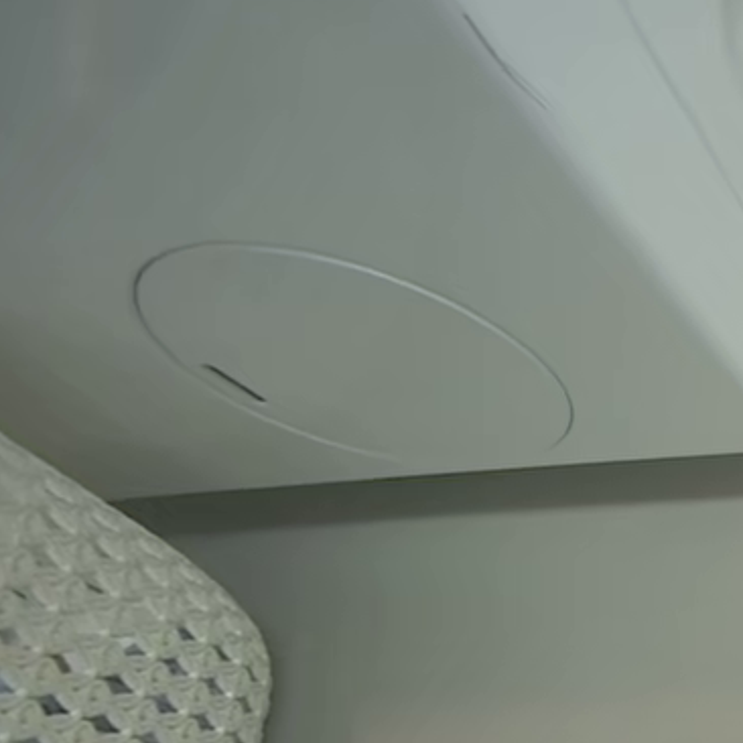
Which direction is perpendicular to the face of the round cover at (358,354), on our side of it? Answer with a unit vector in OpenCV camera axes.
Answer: (-0.27, 0.82, -0.50)
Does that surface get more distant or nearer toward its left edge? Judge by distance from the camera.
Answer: More distant
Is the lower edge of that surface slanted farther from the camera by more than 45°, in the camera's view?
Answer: Yes
